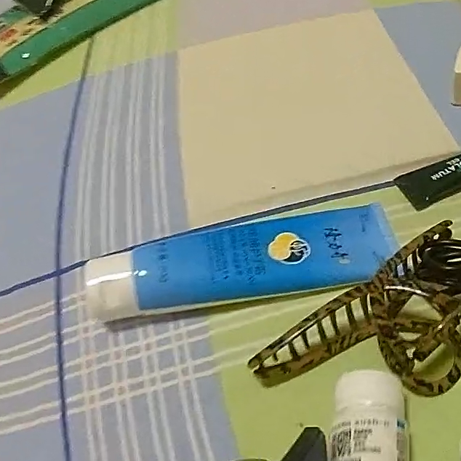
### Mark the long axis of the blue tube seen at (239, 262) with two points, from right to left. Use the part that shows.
(395, 234) and (86, 293)

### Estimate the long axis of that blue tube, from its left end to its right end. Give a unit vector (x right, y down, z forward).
x=0.97, y=-0.16, z=0.16

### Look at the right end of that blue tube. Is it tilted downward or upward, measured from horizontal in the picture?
Upward.

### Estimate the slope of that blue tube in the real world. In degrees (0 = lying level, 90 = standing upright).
12°.

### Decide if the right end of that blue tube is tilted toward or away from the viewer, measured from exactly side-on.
Away from the viewer.

